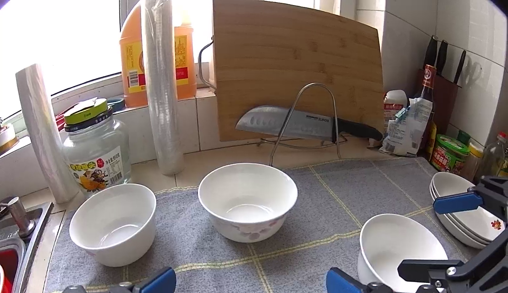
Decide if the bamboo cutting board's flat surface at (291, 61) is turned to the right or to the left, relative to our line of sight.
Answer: right
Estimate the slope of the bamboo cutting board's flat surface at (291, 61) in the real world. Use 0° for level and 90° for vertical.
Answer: 71 deg
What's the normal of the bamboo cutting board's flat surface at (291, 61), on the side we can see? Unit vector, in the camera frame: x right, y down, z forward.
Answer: (0.31, 0.09, -0.95)
